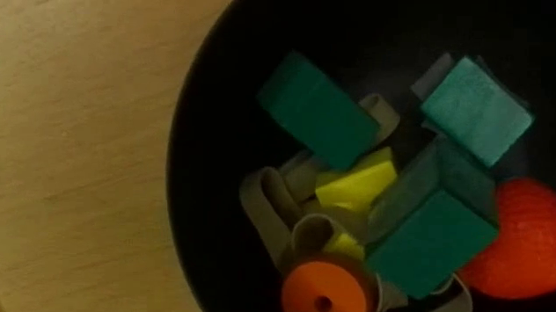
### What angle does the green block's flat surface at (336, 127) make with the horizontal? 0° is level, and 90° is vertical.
32°

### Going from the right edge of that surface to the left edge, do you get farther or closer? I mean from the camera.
Closer

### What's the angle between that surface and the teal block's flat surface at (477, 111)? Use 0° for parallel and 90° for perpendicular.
34°

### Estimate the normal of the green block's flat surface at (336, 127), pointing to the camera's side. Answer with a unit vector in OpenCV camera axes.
(0.22, 0.35, -0.91)

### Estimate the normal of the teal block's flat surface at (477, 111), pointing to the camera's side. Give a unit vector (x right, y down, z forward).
(-0.20, -0.04, -0.98)

